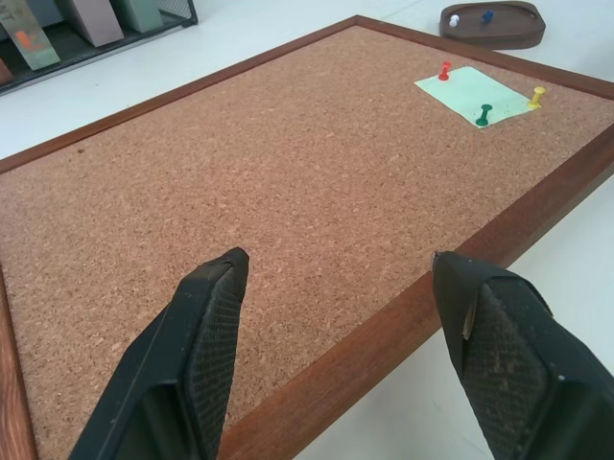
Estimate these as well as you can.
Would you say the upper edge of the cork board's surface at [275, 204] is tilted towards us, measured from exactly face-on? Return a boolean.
False
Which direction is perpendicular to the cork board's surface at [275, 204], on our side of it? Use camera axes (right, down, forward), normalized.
(-0.12, -0.69, -0.71)
